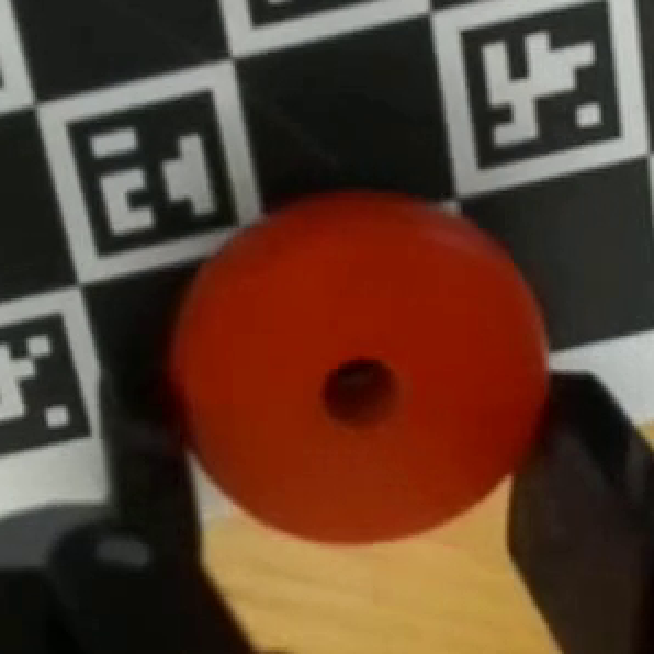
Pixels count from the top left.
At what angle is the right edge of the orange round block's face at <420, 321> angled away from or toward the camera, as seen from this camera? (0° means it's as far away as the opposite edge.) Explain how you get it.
Normal (right, down, forward): (0.15, 0.36, -0.92)
Result: Away by 13 deg.
